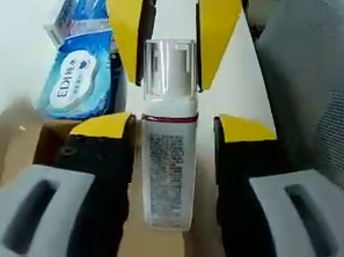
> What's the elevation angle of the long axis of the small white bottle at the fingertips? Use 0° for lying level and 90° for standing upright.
35°.
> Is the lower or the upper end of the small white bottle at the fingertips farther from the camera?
The lower end.
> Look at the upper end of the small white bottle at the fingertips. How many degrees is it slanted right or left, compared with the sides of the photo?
Right by 1°.
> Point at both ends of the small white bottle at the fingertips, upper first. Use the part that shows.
column 169, row 40 and column 166, row 229
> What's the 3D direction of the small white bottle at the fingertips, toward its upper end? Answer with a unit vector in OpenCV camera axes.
(0.02, -0.97, -0.23)
